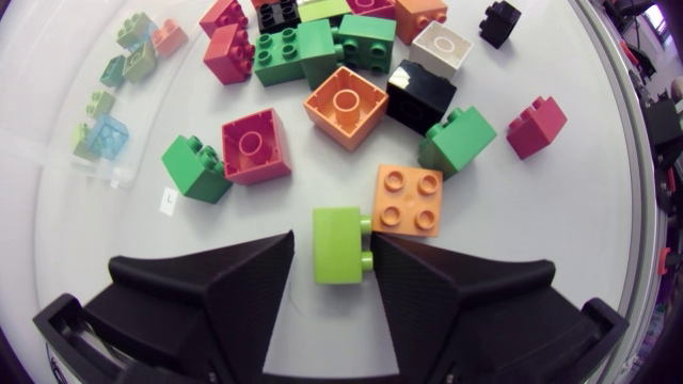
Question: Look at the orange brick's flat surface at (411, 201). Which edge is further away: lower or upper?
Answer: the upper edge

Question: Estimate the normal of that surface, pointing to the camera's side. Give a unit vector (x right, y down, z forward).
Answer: [-0.04, -0.19, -0.98]

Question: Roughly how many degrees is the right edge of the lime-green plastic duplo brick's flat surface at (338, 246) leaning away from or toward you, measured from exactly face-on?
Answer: 4 degrees toward me

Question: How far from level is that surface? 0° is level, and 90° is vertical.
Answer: 0 degrees

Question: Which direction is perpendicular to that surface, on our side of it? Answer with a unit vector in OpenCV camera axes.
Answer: [-0.07, -0.18, -0.98]

